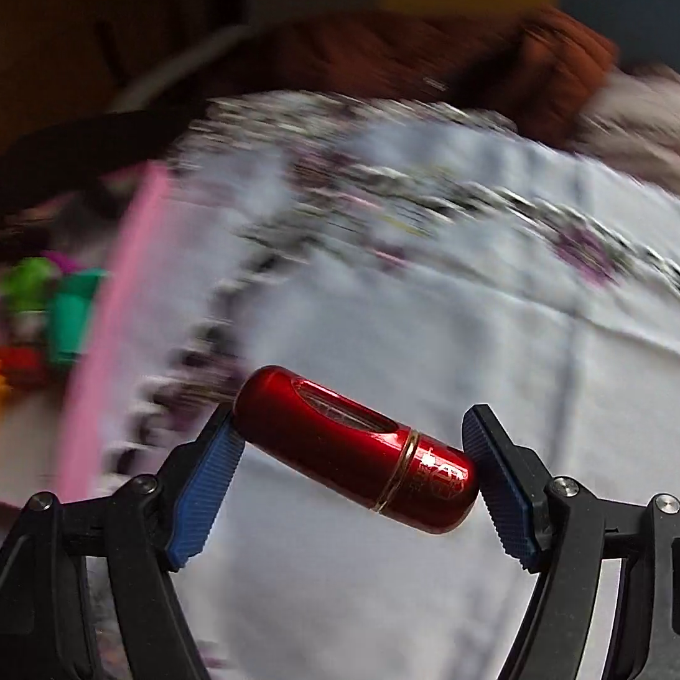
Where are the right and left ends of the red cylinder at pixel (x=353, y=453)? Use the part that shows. (x=470, y=509) and (x=241, y=388)
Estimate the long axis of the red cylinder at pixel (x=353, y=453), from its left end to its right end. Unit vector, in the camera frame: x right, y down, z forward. [0.87, 0.46, -0.17]
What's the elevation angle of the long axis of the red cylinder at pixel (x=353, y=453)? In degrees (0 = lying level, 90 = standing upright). 7 degrees
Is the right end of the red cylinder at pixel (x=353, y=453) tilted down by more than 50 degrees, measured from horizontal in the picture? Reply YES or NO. NO
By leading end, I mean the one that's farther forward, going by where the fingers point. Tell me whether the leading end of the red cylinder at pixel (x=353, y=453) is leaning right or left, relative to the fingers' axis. Left
